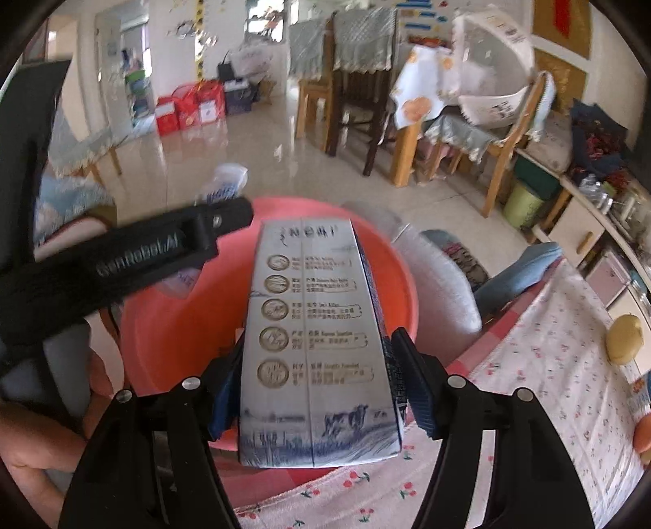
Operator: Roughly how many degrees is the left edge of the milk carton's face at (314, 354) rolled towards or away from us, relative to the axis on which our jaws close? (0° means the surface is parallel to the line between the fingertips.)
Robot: 3° towards
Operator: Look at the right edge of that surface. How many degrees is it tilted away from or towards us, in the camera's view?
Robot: 1° away
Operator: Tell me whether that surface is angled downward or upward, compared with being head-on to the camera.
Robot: Up
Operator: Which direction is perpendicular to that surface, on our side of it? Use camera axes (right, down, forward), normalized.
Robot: x=0.05, y=-0.67, z=-0.74
